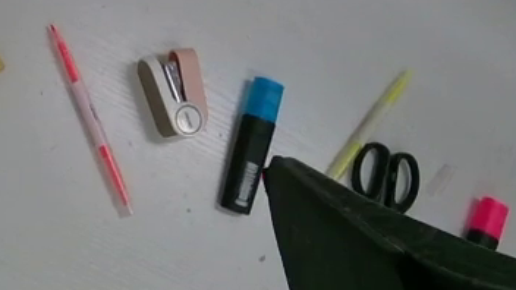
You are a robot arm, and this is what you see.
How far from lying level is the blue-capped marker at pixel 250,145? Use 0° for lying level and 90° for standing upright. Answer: 3°
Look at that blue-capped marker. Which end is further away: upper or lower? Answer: the upper end
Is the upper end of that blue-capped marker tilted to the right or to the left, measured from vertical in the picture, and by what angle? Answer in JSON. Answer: {"direction": "right", "degrees": 16}
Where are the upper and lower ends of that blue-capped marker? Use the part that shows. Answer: 269,79 and 231,211
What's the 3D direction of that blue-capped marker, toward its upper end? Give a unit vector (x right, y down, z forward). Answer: x=0.27, y=-0.94, z=0.20
